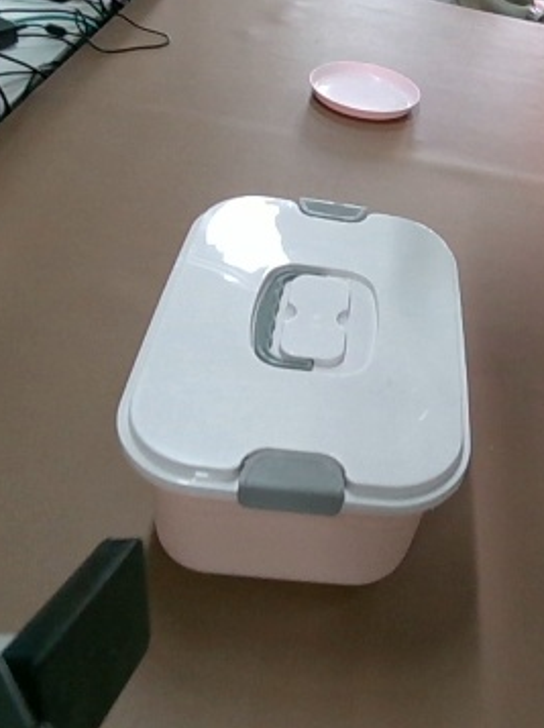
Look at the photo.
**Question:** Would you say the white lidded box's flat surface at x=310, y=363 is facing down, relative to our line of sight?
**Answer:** No.

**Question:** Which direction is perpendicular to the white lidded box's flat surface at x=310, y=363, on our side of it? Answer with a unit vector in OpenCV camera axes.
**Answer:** [0.08, -0.71, -0.70]

